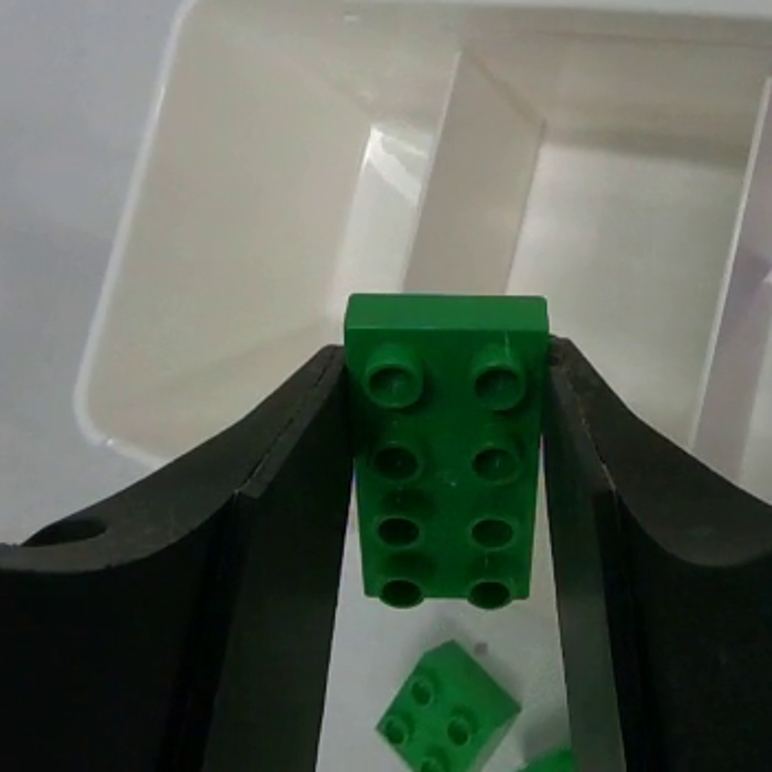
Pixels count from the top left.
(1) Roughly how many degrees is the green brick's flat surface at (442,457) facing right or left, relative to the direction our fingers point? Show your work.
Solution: Normal (right, down, forward): (-0.07, 0.55, -0.83)
Fingers: (0.06, -0.86, 0.51)
Result: Right by 1 degree.
